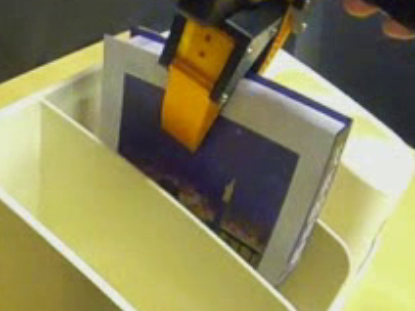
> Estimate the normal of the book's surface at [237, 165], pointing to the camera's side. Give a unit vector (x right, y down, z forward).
x=-0.52, y=0.38, z=-0.77
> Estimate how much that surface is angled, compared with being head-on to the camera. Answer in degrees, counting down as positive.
26
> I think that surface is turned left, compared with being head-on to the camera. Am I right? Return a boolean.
True
